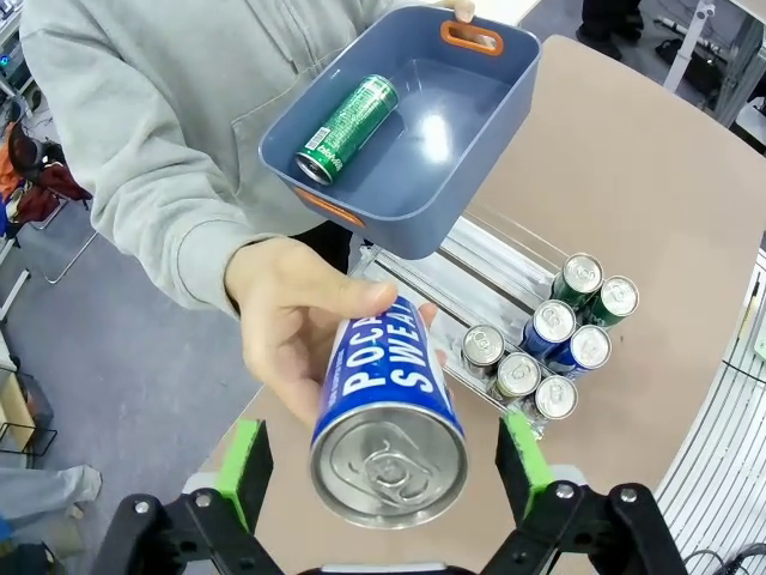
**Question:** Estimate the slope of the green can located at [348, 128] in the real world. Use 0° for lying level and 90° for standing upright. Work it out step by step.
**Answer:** Ends: upper [390, 82]; lower [308, 175]
Axis, lower to upper (right, down, forward): [0.57, -0.80, 0.17]
Up: [-0.15, -0.32, -0.94]
Result: 0°

